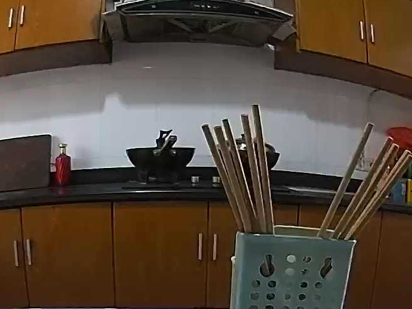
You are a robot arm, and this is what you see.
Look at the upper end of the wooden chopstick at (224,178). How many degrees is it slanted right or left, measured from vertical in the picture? 20 degrees left
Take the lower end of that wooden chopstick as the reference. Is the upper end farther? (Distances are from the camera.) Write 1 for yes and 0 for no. 0
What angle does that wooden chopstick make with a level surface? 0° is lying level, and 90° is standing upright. 64 degrees
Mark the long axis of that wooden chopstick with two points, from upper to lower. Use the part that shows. (204,124) and (243,232)
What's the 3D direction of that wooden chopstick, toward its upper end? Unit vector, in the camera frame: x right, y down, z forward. x=-0.34, y=-0.92, z=-0.20
